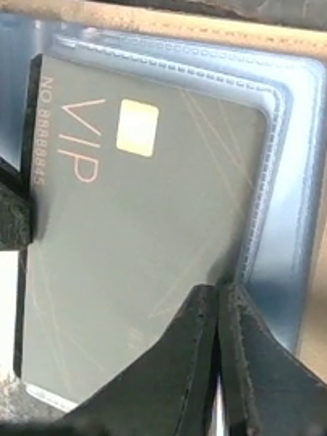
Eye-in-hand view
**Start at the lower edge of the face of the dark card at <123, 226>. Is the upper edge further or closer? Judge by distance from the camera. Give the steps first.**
Normal (right, down, forward): (-0.45, 0.22, -0.87)
Result: Closer.

